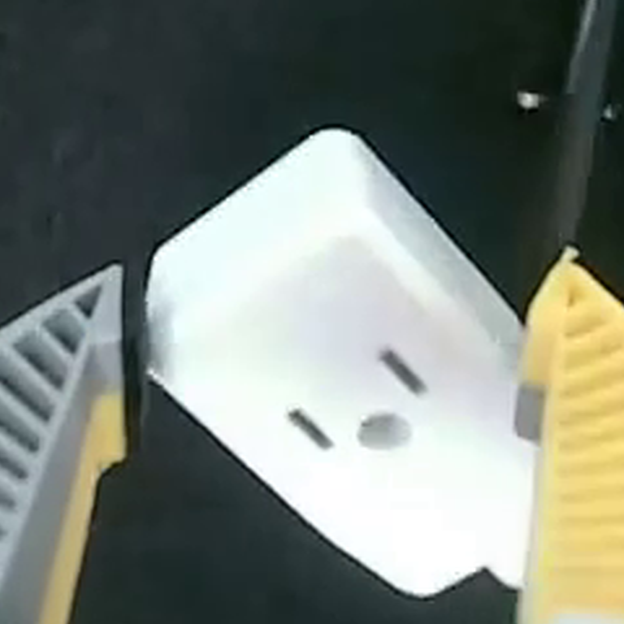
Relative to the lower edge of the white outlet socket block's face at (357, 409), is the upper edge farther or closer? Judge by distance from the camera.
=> Closer
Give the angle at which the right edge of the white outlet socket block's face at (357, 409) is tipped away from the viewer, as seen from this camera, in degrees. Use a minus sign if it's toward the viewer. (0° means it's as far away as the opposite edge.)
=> 7
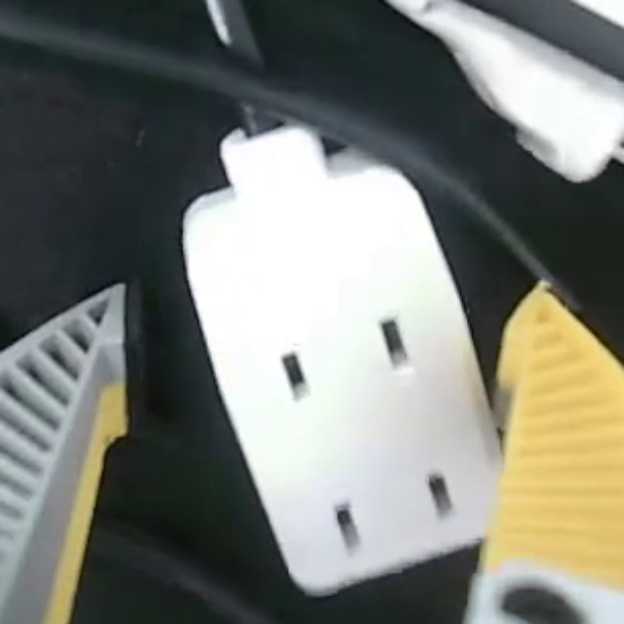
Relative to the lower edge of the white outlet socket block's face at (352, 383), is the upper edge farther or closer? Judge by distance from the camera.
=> Closer
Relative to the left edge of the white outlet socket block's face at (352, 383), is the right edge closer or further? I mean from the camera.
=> Further
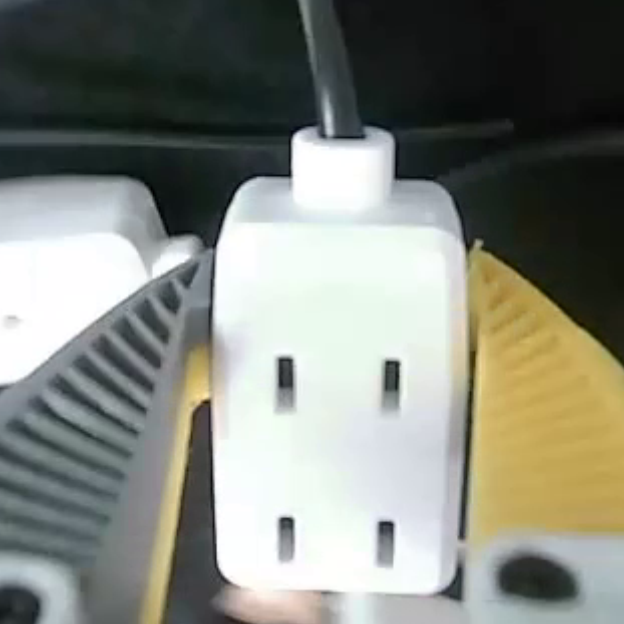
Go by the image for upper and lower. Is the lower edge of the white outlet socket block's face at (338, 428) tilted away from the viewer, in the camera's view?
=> Yes
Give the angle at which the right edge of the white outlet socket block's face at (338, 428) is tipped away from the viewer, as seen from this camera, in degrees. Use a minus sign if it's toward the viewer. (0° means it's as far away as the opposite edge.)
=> -3
